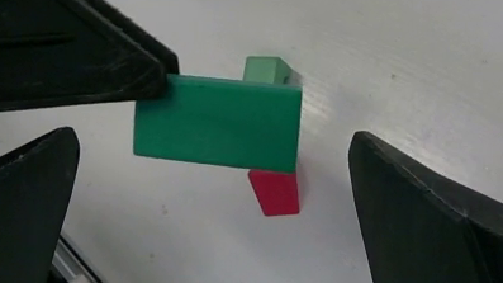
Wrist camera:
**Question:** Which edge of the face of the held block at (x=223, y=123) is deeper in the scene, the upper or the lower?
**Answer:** Lower

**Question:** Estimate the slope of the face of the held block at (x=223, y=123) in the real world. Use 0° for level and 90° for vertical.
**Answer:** 29°

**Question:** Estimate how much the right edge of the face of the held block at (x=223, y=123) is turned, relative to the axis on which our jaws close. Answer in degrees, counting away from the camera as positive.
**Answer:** -8

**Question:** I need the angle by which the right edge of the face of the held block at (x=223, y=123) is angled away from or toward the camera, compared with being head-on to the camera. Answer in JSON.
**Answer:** {"direction": "toward", "degrees": 9}

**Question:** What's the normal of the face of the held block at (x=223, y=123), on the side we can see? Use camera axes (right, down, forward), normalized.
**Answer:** x=-0.10, y=0.21, z=-0.97

